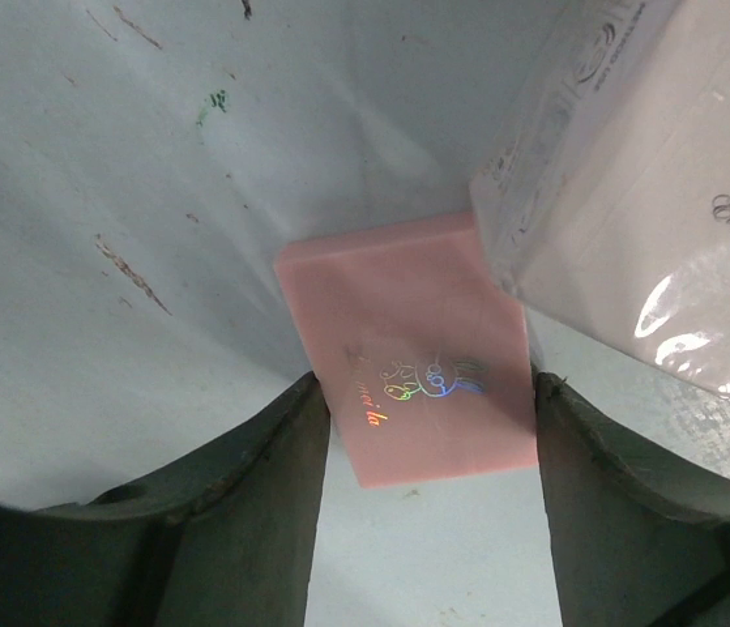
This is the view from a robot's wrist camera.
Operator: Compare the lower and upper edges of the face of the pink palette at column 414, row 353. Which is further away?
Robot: Lower
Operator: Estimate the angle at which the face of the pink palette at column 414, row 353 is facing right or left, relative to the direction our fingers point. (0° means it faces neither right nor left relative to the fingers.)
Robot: 1° left
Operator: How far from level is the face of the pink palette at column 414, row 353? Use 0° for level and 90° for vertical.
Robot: 3°
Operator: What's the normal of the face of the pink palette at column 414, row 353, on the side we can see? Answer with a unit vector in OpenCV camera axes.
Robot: (-0.13, 0.52, -0.85)
